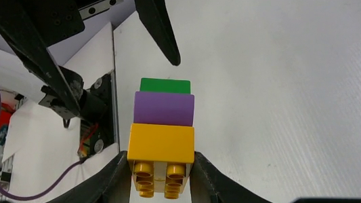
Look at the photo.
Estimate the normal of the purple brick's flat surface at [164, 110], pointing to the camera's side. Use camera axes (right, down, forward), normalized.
x=0.08, y=-0.07, z=-0.99

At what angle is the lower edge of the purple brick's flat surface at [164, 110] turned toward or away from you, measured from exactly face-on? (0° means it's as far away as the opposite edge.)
2 deg toward me.

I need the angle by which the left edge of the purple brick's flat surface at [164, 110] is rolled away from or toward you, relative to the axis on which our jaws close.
1 deg toward me.

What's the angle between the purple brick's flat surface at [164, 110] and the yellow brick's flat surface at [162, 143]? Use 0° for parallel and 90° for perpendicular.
25 deg.

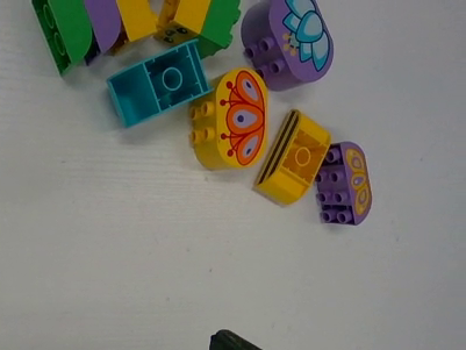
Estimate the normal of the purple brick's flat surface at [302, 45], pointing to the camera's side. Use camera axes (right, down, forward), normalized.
x=0.54, y=-0.01, z=-0.84

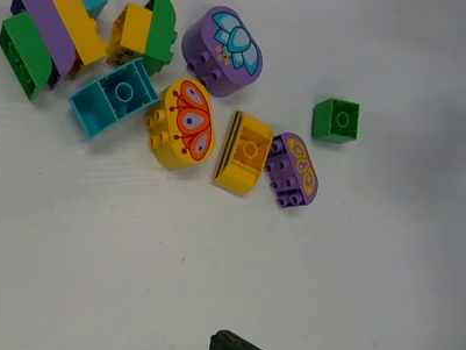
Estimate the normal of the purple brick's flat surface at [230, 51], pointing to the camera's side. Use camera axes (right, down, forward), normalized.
x=0.56, y=-0.13, z=-0.82

